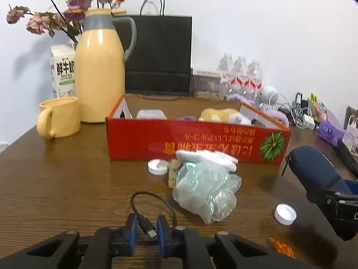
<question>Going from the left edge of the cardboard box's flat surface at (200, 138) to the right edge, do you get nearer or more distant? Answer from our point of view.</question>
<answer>more distant</answer>
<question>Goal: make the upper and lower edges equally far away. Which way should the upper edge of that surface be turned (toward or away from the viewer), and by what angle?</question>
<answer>turn it away from the viewer by 25°</answer>
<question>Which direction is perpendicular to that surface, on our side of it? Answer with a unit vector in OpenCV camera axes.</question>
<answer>x=0.15, y=0.39, z=-0.91</answer>
